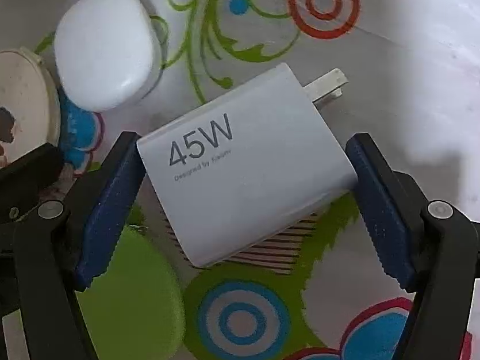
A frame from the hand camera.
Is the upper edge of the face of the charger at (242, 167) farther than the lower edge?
Yes.
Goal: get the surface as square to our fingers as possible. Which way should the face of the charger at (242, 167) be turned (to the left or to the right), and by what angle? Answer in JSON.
{"turn": "right", "degrees": 8}
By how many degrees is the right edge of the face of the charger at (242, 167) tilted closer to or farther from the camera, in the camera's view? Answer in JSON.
{"direction": "closer", "degrees": 6}
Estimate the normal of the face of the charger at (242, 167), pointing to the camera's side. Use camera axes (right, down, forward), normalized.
(-0.12, -0.11, -0.99)
